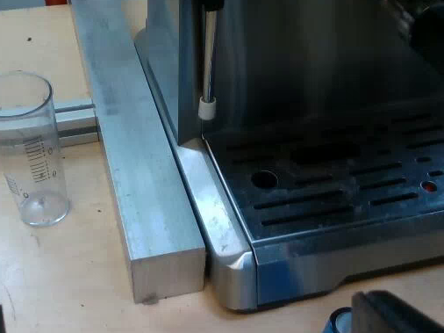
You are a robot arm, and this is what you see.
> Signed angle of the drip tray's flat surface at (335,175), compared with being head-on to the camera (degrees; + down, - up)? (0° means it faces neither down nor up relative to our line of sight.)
-47
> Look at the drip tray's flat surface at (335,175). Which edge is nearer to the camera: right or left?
The left edge
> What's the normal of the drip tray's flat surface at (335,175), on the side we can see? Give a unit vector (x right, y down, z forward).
(0.07, -0.73, -0.68)
